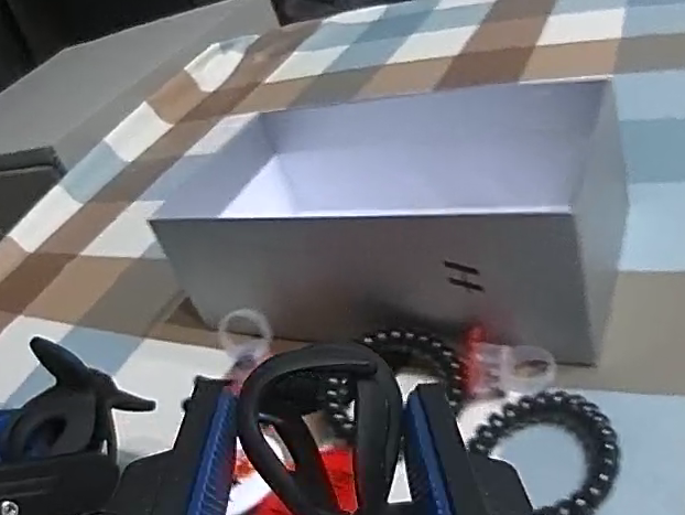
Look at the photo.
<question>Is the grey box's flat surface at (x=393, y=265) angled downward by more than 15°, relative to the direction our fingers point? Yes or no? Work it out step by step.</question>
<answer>Normal (right, down, forward): (-0.44, 0.62, -0.65)
Fingers: (-0.03, -0.30, 0.95)
Result: Yes.</answer>
